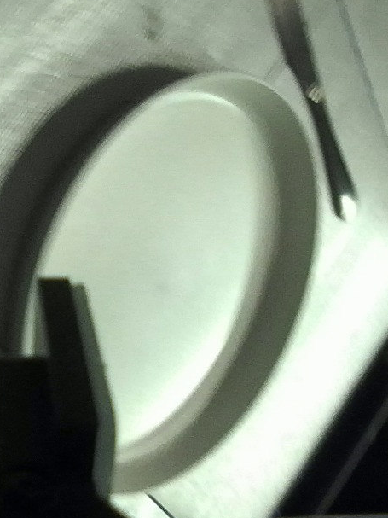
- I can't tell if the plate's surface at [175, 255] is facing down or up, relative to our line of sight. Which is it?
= down
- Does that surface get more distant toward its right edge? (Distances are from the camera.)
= yes
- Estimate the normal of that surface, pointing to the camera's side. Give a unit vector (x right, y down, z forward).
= x=0.76, y=0.26, z=-0.59
